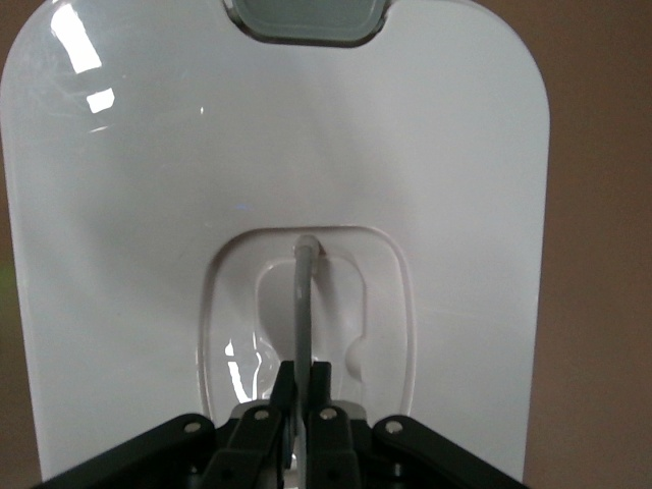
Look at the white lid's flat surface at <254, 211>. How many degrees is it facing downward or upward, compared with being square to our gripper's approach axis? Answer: 4° down
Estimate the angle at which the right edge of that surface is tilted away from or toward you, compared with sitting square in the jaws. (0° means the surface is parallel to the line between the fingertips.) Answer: 8° away
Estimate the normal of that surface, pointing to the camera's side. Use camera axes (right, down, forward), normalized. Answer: x=0.14, y=0.14, z=-0.98
